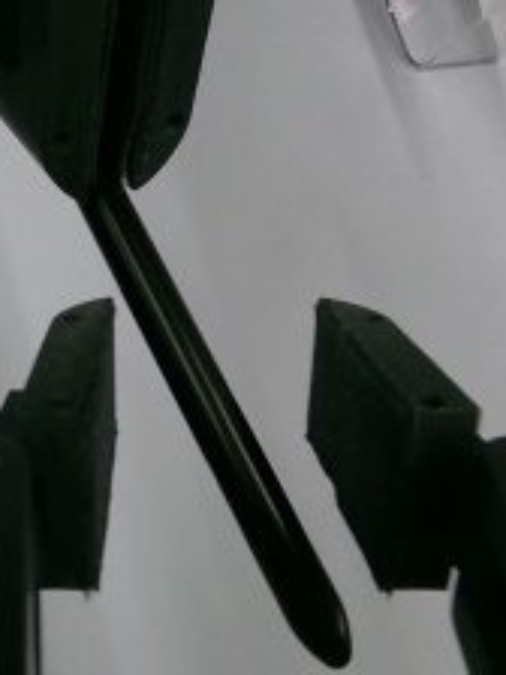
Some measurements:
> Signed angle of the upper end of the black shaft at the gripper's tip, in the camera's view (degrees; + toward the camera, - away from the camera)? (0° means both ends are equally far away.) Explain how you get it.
Ends: upper x=99, y=193; lower x=341, y=664
Axis, lower to upper (right, down, forward): [-0.47, -0.87, 0.15]
Result: -5
